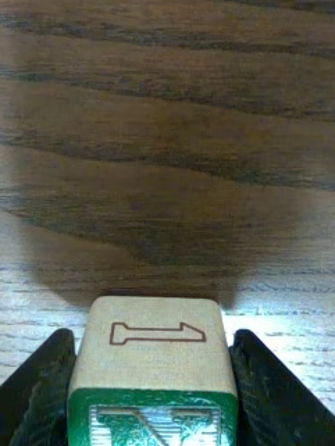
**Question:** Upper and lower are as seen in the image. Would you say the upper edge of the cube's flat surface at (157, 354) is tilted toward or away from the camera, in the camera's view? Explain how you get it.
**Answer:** Normal (right, down, forward): x=0.01, y=-0.92, z=-0.39
Result: Away from the camera.

